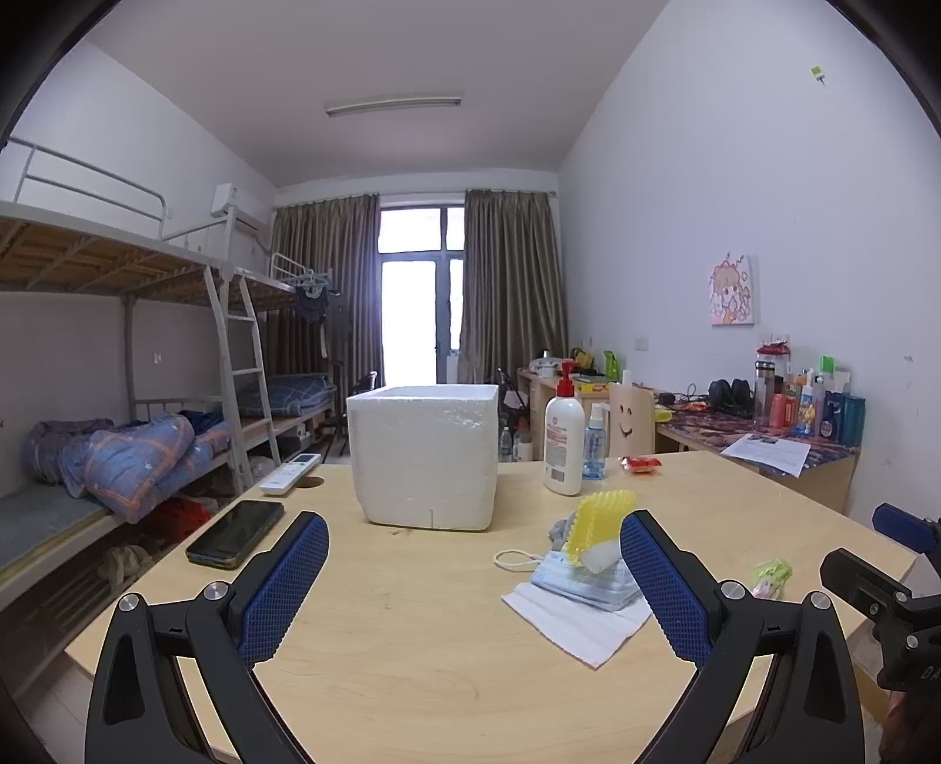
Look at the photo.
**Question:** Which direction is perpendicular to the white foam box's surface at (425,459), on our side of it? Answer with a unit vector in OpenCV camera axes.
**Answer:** x=-0.10, y=0.09, z=-0.99

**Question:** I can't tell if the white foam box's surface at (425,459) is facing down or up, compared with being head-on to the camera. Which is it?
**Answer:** down

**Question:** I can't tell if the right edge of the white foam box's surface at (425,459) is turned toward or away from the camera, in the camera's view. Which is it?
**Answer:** toward

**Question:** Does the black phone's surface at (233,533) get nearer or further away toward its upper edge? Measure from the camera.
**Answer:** further away

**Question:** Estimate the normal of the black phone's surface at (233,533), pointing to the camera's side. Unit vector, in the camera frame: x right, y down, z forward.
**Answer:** x=-0.02, y=-0.99, z=-0.11

